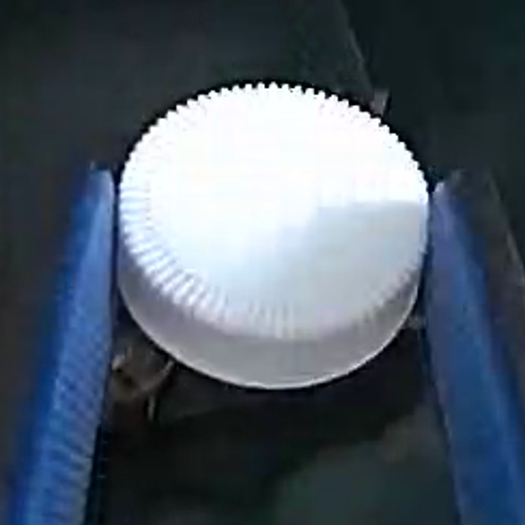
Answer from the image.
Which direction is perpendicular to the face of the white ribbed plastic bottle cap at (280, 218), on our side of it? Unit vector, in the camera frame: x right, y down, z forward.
(0.06, -0.27, -0.96)

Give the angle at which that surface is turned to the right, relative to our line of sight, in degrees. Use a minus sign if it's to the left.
4

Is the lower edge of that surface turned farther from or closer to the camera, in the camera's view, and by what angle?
closer by 18 degrees

